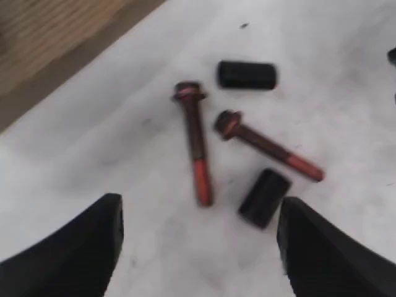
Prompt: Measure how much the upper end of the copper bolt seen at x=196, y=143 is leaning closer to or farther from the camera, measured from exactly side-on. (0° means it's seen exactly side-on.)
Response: 3° farther.

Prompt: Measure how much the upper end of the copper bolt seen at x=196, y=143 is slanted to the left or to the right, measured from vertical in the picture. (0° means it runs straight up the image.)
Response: 8° left.

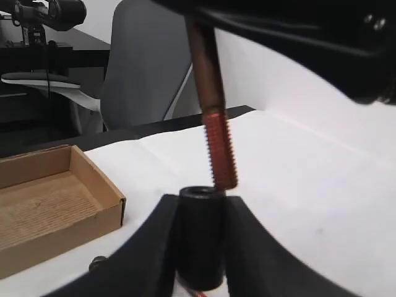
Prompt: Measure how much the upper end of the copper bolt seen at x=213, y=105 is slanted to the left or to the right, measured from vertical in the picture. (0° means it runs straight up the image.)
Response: 10° left.

